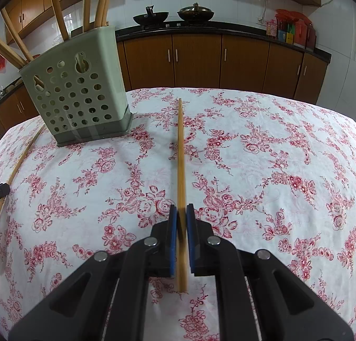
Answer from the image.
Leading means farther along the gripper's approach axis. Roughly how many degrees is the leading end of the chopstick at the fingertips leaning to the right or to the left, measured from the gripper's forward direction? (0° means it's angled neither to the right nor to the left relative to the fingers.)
Left by 1 deg.

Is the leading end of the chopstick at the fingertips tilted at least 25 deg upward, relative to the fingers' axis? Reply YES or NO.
YES

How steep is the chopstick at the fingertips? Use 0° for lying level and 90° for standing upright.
1 deg.

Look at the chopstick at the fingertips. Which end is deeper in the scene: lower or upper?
Upper.

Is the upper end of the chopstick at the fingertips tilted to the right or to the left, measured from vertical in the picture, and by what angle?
Left by 1 deg.

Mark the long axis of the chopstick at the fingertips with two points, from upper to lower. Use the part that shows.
(180, 98) and (182, 292)

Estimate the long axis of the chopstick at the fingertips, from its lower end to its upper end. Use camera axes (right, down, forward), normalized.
x=0.00, y=-0.75, z=0.66

